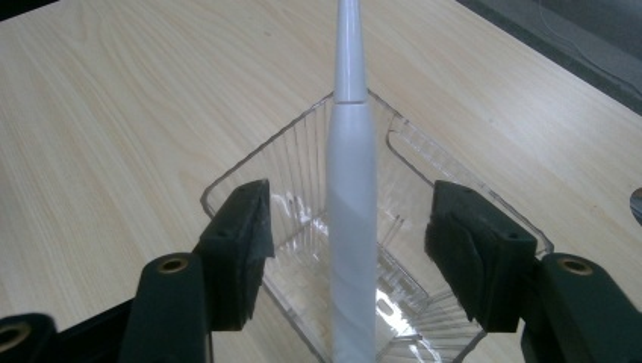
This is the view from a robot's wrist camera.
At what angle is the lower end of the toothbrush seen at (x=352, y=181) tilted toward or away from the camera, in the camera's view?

14 degrees away from the camera

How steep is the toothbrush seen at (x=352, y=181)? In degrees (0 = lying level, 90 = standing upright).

38 degrees

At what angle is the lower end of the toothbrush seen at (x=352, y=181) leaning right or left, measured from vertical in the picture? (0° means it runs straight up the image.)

1 degree right

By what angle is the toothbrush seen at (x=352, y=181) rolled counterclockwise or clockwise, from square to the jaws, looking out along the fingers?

2 degrees counterclockwise

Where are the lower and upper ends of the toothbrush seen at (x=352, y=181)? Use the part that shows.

(x=355, y=362) and (x=348, y=0)

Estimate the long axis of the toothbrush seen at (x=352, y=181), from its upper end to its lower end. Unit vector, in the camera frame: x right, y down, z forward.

x=0.04, y=0.98, z=0.18

